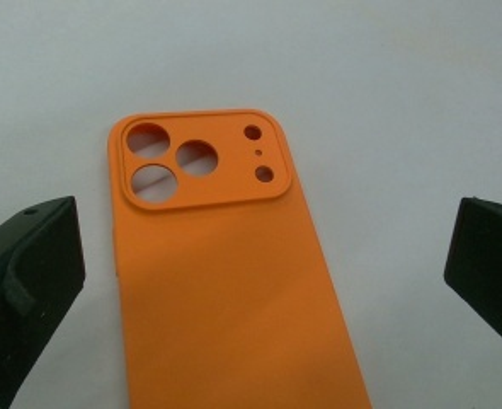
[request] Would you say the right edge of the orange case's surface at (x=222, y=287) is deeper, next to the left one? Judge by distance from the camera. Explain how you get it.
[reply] Normal (right, down, forward): [0.21, -0.45, -0.87]
Result: yep
